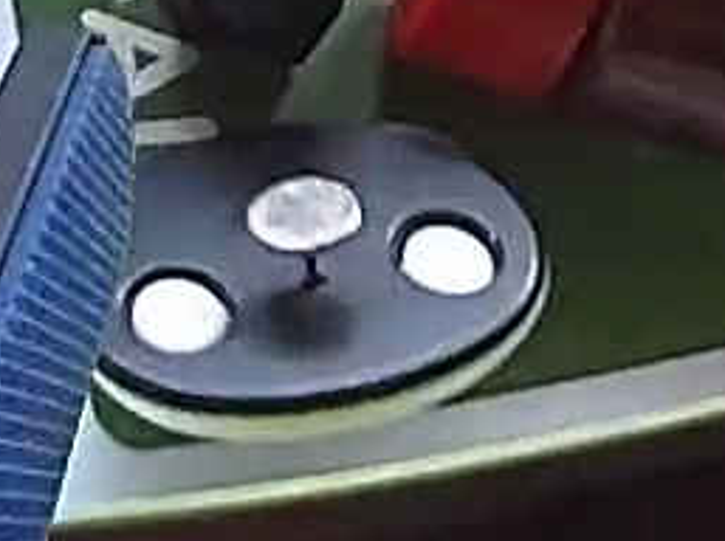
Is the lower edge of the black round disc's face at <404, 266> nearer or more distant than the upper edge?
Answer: Nearer
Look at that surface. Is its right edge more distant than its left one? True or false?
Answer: True
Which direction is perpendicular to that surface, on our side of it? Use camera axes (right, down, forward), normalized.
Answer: [0.18, -0.60, -0.78]
